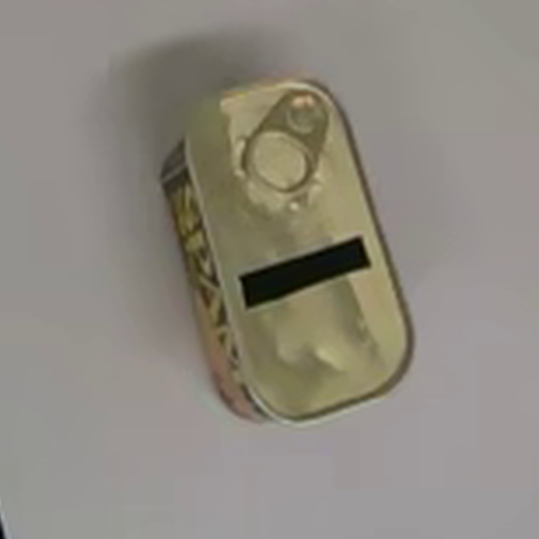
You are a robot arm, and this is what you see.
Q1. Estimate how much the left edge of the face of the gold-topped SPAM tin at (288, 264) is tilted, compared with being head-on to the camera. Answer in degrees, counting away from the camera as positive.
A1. -15

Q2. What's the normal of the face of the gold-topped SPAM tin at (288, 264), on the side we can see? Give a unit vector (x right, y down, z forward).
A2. x=0.25, y=-0.13, z=-0.96

